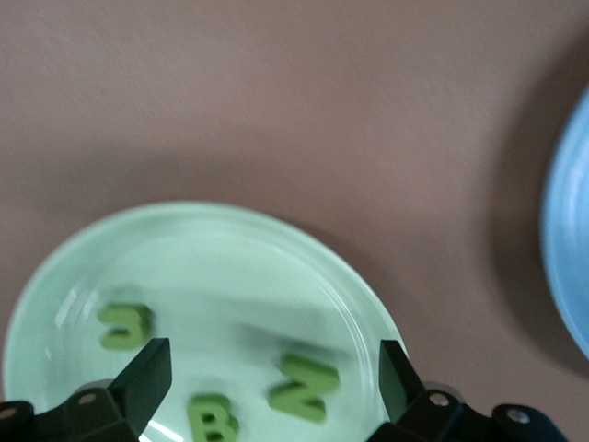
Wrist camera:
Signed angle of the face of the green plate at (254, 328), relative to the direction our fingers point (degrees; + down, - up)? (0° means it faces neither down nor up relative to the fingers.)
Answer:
7
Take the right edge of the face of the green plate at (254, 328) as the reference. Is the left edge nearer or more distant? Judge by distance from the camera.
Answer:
More distant
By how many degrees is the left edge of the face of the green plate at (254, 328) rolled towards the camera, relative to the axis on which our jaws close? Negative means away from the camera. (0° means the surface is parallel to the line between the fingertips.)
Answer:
-5
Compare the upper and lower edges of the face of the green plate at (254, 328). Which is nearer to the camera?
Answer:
The upper edge
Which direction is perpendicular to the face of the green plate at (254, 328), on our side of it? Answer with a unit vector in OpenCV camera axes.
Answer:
[-0.09, 0.20, -0.98]
